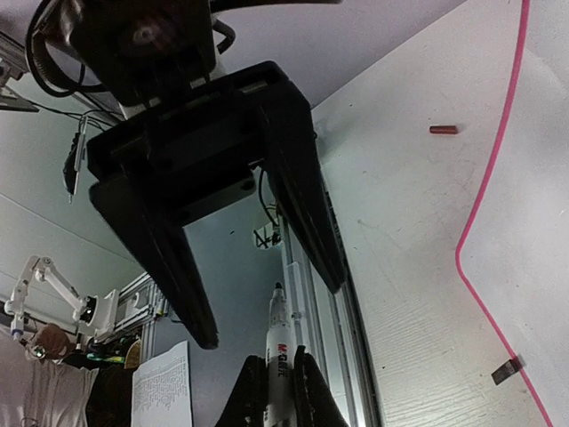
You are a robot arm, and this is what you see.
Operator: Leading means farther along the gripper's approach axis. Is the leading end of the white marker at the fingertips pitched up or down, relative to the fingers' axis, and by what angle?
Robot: 4° down
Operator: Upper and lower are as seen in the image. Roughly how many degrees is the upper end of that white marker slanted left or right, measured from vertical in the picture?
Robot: 0°
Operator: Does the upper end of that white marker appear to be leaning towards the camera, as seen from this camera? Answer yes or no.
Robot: no
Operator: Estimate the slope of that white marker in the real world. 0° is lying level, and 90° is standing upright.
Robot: 23°
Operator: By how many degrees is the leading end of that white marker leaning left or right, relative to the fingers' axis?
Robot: 0°
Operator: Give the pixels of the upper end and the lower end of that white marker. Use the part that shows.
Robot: 280,283 and 281,426
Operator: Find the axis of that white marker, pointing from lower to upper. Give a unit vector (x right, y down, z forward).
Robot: [-0.02, -0.38, 0.93]
